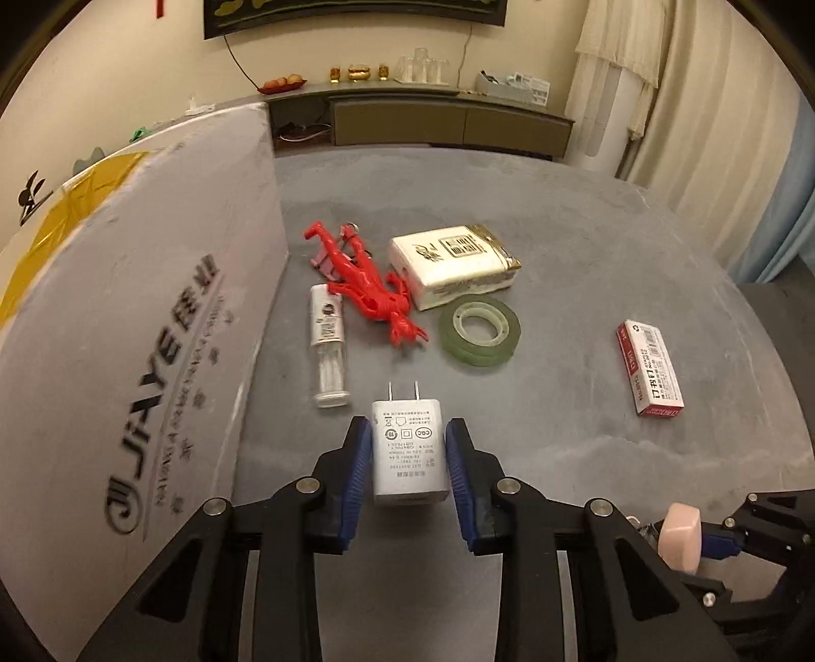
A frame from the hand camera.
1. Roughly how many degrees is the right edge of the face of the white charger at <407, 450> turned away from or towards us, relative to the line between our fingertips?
1° away.
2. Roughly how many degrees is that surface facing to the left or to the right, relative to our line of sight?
2° right.
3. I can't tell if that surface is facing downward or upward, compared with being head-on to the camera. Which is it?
Up.
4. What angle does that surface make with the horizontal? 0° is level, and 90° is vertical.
1°.
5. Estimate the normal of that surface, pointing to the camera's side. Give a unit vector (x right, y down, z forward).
(0.04, -0.63, -0.77)
